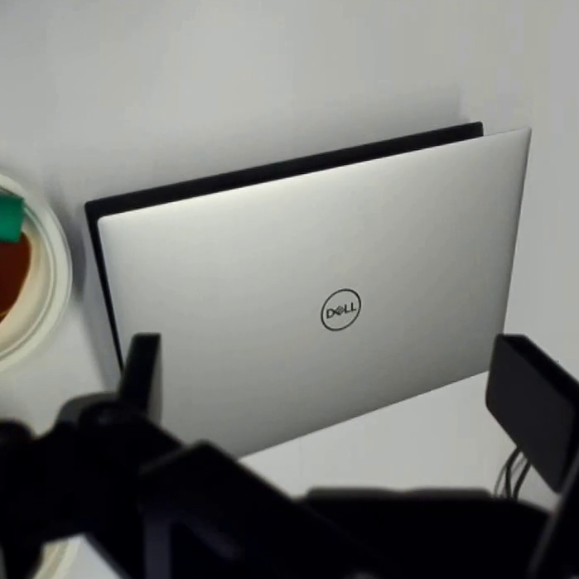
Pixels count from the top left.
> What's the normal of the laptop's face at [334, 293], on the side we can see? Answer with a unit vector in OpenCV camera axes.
(0.46, 0.32, -0.82)
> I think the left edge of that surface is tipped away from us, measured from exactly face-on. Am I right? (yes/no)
No.
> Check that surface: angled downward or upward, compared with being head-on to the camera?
Downward.
